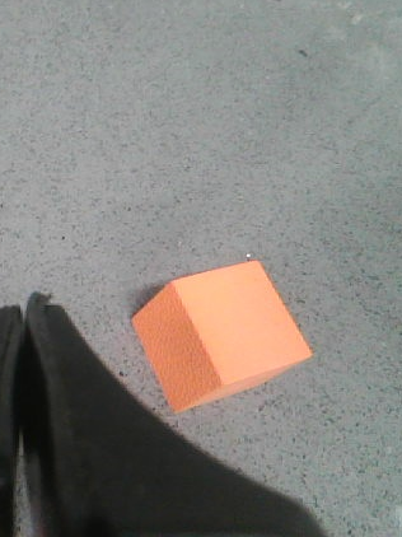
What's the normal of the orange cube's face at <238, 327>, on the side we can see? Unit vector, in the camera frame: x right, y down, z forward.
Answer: x=0.46, y=-0.46, z=-0.76
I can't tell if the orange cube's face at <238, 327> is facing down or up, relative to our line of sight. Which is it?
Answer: up
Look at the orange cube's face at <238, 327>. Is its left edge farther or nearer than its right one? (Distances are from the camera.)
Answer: nearer
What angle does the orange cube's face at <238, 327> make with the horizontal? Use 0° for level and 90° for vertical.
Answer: 0°
